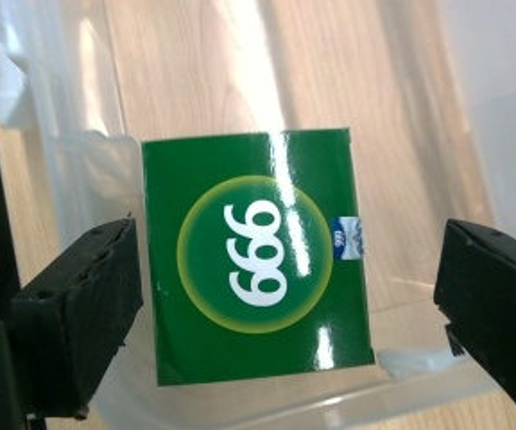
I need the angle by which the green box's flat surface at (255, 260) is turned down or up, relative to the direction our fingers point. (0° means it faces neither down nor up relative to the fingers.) 22° up
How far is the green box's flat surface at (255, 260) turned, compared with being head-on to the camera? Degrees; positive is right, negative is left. 2
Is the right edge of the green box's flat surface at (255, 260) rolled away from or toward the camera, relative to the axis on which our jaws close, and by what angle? 2° away
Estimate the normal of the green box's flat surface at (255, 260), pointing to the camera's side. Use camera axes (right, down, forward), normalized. [0.05, -0.08, -1.00]
